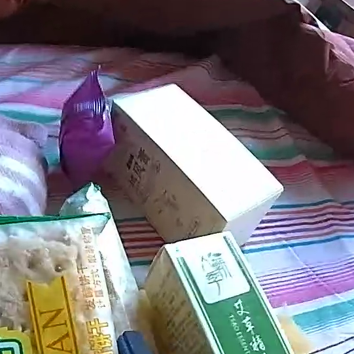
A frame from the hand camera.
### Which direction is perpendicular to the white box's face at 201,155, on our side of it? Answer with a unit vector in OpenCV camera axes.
(0.28, -0.66, -0.70)

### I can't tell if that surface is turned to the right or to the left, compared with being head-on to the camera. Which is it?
right

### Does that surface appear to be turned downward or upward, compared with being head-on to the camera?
up

